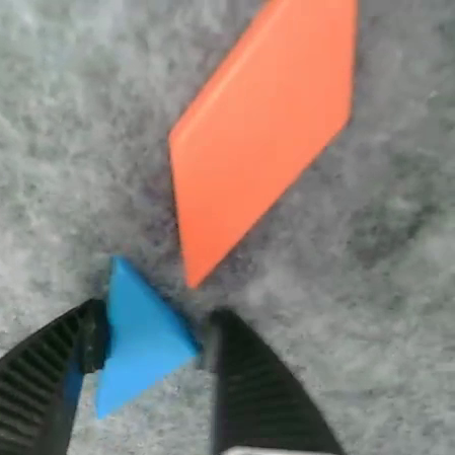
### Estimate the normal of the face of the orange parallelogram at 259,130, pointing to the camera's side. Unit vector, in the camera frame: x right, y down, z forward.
[0.18, 0.43, -0.89]

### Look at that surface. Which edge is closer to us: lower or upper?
The upper edge

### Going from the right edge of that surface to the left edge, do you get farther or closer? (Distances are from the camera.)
Closer

